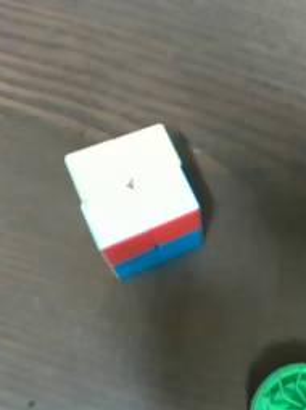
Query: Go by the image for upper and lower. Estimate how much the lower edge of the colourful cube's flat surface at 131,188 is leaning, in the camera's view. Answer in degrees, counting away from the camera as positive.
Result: -25
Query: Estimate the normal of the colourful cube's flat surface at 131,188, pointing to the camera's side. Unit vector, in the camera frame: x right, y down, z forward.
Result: (-0.07, -0.40, -0.92)
